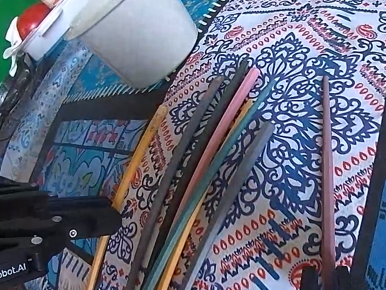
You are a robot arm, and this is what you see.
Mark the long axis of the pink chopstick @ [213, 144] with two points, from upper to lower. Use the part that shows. [258, 69] and [175, 222]
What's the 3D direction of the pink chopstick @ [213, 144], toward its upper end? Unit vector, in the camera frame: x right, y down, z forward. (0.47, -0.86, 0.20)
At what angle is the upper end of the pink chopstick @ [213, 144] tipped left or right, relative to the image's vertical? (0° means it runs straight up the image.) Right by 29 deg.
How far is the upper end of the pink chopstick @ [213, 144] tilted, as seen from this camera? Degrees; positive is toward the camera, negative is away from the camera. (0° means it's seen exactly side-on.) -15
